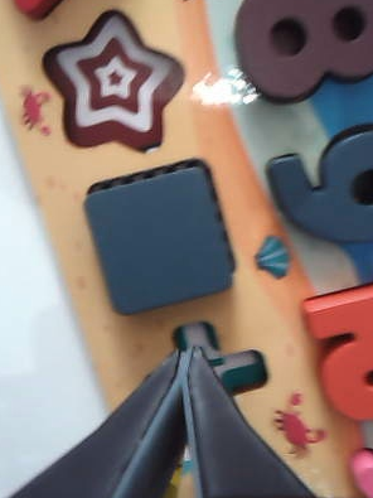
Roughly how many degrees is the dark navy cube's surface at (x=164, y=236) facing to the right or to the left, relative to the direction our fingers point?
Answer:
1° to the right.
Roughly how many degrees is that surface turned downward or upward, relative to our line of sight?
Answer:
10° downward.
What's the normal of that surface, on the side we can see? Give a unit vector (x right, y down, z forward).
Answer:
[-0.02, 0.19, -0.98]
